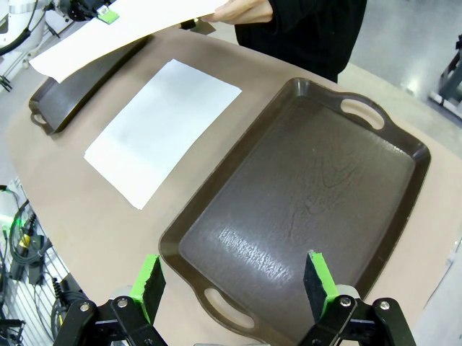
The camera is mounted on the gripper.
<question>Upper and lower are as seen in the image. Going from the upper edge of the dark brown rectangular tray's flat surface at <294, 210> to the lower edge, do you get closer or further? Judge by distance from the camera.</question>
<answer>closer</answer>
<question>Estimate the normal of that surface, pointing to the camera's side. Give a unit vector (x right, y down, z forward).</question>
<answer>(-0.19, -0.41, -0.89)</answer>
